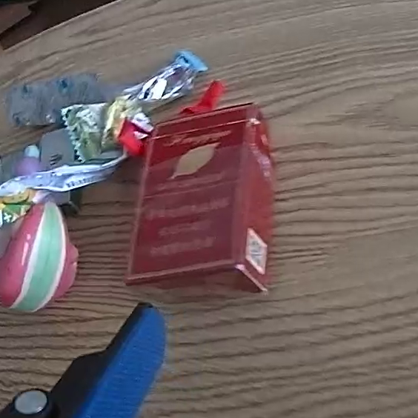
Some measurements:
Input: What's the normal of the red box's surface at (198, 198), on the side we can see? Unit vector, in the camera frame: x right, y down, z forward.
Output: [-0.38, -0.52, -0.76]
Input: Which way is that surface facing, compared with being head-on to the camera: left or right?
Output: Left
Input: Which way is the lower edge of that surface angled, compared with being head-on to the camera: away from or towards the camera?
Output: Towards the camera
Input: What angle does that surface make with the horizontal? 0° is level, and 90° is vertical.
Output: 1 degree
